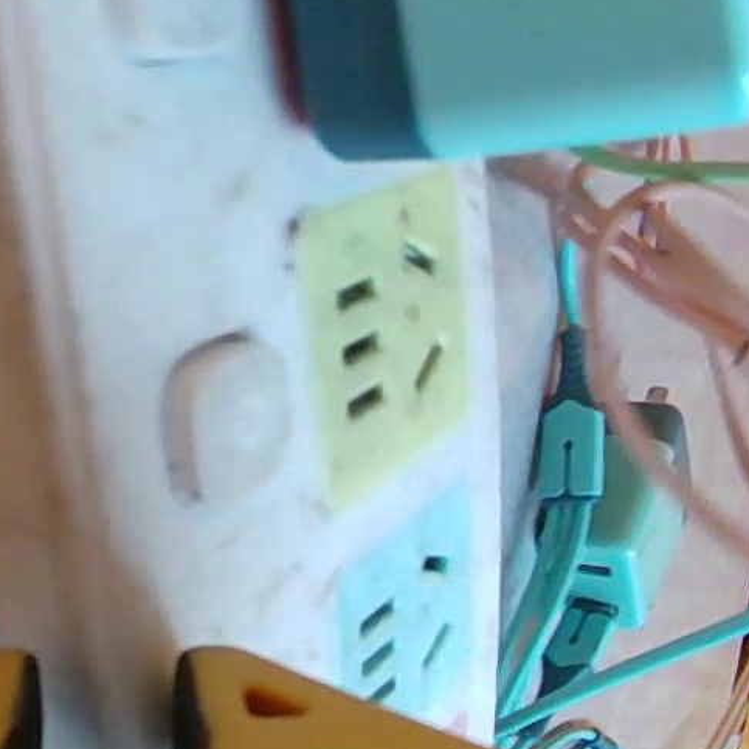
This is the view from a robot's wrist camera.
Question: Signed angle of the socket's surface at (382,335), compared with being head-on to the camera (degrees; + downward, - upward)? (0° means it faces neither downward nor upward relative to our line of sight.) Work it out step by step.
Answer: Normal (right, down, forward): (0.86, 0.07, -0.50)
Result: 6

